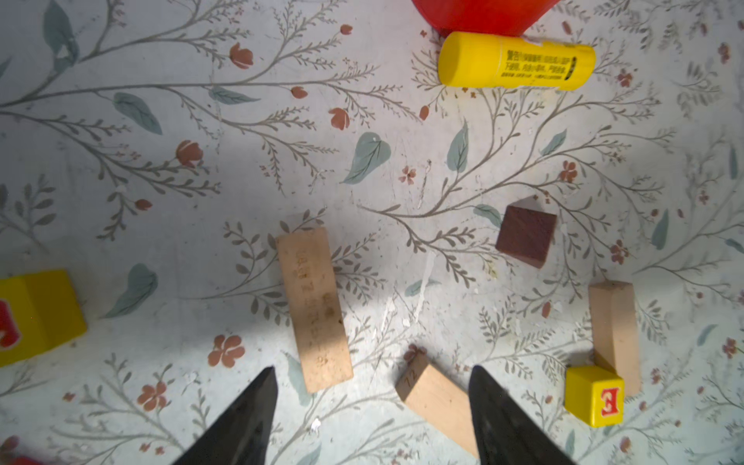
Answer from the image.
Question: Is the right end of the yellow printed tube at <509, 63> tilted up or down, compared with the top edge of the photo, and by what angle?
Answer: down by 6 degrees

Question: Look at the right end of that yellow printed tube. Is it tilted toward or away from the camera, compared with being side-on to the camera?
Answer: away

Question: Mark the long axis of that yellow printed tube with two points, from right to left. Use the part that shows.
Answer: <592, 71> and <439, 56>

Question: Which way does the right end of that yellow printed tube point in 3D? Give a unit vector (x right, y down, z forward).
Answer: [0.96, -0.08, 0.26]

